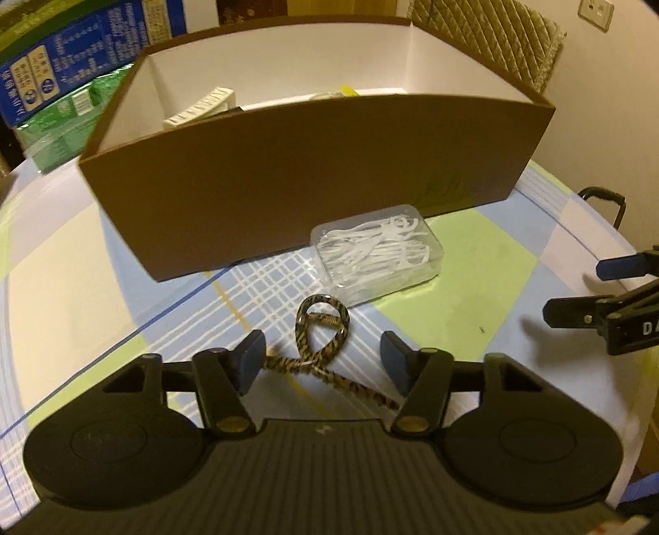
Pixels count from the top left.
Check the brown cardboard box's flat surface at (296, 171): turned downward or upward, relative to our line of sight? Down.
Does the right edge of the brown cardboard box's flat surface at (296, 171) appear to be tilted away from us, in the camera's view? Yes.
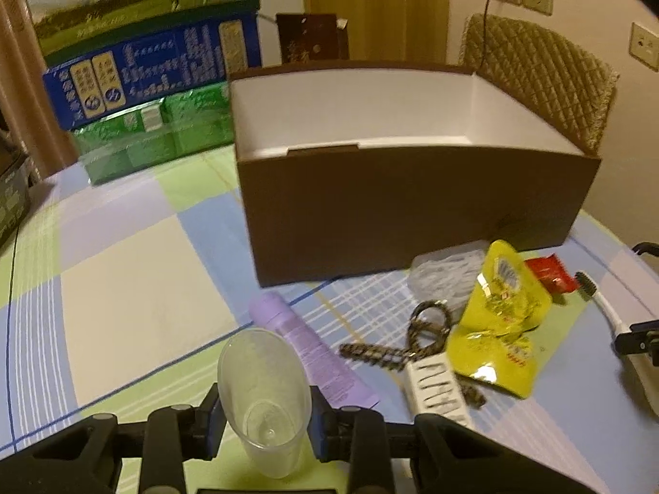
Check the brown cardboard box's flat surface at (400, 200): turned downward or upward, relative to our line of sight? Down.
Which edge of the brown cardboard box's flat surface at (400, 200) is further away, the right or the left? Right.
